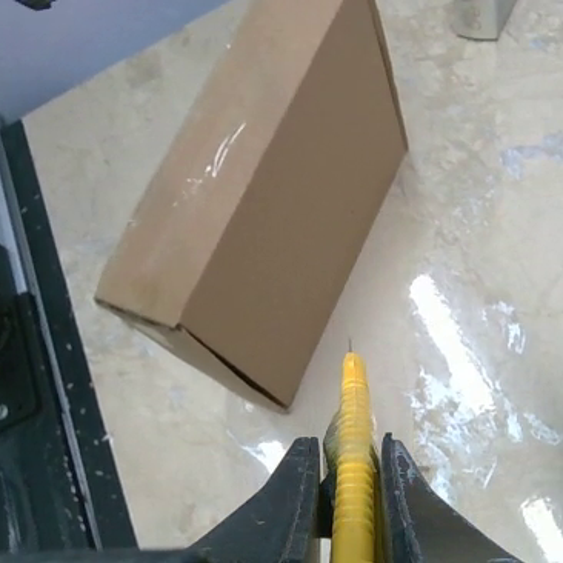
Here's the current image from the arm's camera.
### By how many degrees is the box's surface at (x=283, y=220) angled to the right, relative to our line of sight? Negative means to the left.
60

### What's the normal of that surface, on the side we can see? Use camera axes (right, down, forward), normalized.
(0.84, 0.26, -0.47)

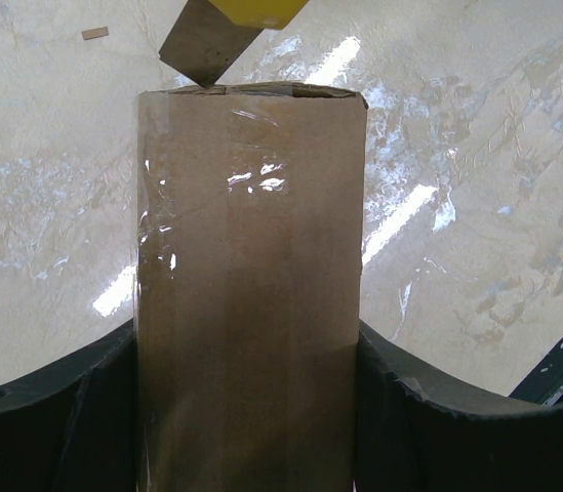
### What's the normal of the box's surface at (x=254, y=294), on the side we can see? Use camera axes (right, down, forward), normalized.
(0.08, 0.04, -1.00)

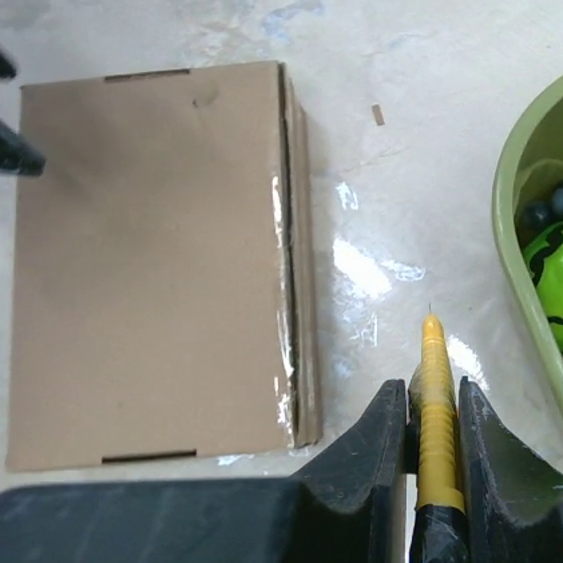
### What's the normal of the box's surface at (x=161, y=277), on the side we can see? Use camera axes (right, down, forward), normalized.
(-0.31, -0.23, -0.92)

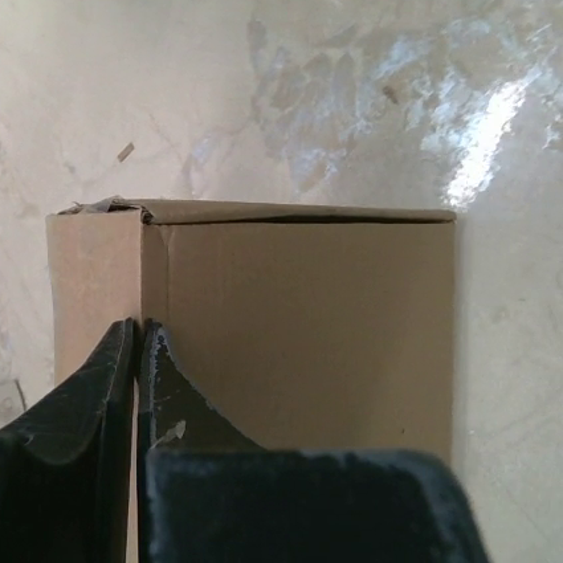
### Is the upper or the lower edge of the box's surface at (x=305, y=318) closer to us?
Upper

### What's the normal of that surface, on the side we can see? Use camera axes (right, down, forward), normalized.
(0.76, 0.13, -0.64)

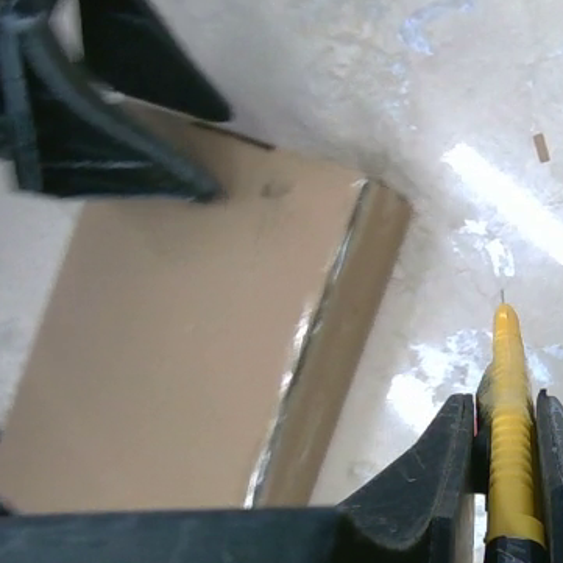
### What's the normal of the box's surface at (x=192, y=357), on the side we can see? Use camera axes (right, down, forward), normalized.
(-0.56, -0.14, -0.82)

